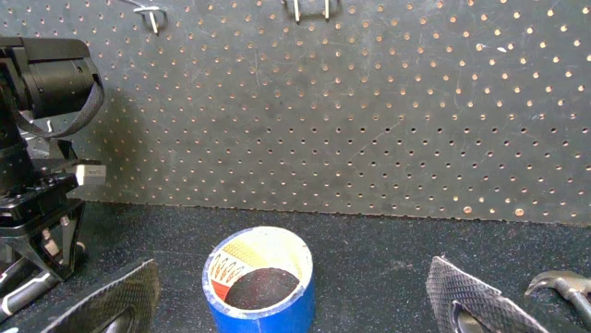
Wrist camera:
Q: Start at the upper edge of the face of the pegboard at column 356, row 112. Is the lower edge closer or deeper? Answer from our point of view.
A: Deeper
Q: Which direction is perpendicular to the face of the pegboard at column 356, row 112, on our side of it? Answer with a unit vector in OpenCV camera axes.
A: [-0.17, 0.34, -0.92]
